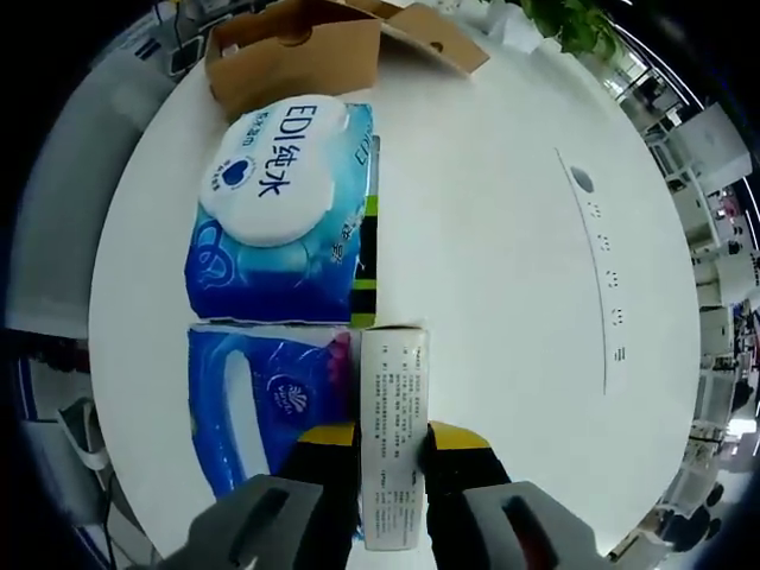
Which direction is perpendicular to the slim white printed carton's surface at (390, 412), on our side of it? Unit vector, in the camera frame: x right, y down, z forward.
[0.07, -0.28, -0.96]
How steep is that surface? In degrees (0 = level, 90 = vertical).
4 deg
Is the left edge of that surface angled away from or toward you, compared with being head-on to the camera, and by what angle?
toward by 6 deg
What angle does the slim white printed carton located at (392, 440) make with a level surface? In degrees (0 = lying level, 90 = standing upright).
3 deg
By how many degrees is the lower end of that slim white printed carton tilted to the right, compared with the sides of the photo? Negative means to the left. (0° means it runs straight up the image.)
-2
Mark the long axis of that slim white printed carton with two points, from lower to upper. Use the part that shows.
(389, 551) and (396, 325)
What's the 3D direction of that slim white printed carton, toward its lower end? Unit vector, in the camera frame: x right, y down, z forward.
[-0.04, 0.96, -0.27]
